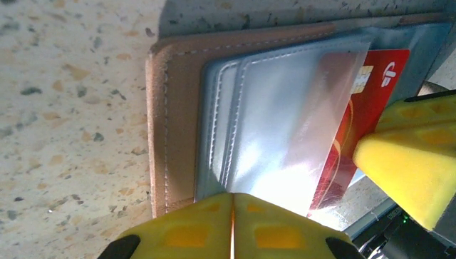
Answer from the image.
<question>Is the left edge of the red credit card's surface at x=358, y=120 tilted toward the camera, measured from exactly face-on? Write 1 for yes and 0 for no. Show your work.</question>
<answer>Normal (right, down, forward): (0.51, 0.55, -0.66)
Result: 1</answer>
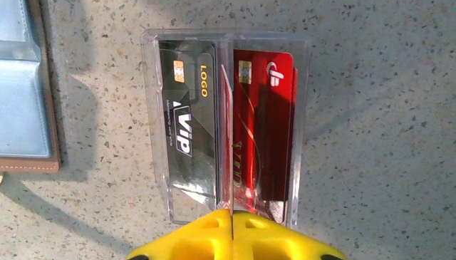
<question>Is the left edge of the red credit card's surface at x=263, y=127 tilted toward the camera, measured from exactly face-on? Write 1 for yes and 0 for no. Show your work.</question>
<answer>Normal (right, down, forward): (-0.44, 0.28, -0.85)
Result: 0</answer>
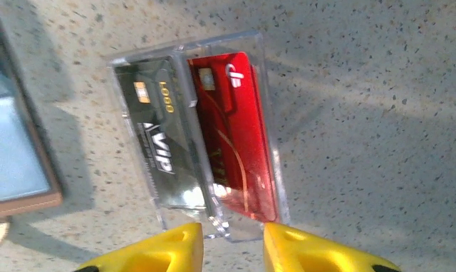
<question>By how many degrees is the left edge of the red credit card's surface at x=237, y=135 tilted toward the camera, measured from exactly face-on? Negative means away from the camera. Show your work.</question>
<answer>Normal (right, down, forward): (-0.60, 0.40, -0.69)
Result: -39</answer>
